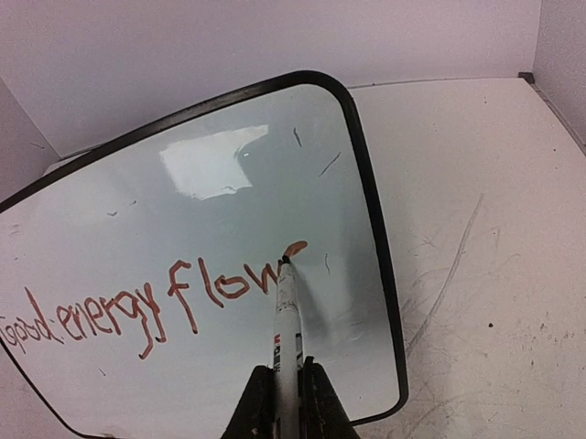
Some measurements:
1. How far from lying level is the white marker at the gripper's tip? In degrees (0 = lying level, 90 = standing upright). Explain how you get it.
Ends: upper 288,255; lower 287,438
Axis, lower to upper (right, down, forward): x=-0.01, y=-0.33, z=0.94
Up: x=-0.25, y=-0.62, z=-0.74
Result: 30°
